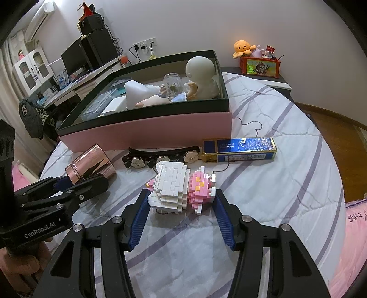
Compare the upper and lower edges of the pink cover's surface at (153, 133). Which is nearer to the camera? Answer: The upper edge.
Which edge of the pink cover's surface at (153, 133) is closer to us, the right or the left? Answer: The right edge.
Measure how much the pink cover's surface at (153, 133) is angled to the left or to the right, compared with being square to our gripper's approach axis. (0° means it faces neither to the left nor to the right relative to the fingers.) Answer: 11 degrees to the left.
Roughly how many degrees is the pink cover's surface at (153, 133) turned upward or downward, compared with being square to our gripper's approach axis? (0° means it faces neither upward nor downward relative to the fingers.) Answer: 39 degrees downward.
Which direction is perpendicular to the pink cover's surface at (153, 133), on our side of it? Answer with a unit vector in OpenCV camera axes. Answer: [-0.13, 0.76, -0.63]
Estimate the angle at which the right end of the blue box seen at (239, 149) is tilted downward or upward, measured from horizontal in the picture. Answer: 3 degrees upward.
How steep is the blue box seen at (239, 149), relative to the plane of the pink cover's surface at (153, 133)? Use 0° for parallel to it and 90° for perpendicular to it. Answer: 3 degrees.
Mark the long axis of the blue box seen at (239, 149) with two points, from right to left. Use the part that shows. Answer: (276, 147) and (201, 151)
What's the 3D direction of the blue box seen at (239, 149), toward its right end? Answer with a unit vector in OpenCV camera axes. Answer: [0.97, -0.07, -0.22]
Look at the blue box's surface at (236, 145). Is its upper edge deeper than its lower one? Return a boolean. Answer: True
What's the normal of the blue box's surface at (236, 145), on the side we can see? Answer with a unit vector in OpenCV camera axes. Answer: [-0.21, -0.63, -0.75]
